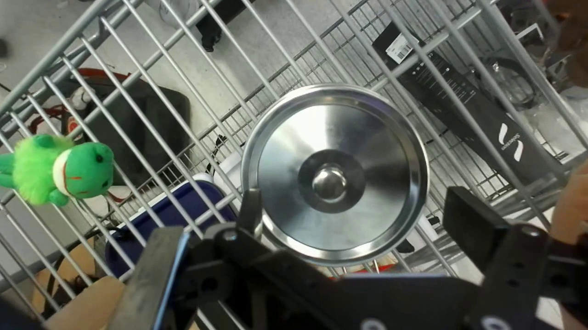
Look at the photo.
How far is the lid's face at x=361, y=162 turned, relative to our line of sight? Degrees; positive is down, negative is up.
11

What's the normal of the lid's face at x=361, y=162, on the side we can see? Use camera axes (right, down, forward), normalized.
[-0.13, 0.20, -0.97]

